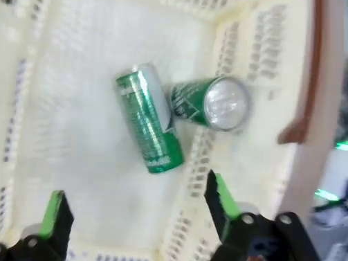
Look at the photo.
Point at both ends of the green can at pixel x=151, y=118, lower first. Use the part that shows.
x=167, y=170 and x=134, y=66

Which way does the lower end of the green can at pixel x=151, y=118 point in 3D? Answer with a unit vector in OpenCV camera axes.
x=0.29, y=0.94, z=0.17

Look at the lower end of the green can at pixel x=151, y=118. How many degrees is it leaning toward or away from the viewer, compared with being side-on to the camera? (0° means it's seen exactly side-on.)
6 deg away

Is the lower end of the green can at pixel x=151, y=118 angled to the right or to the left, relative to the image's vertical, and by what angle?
18 deg right

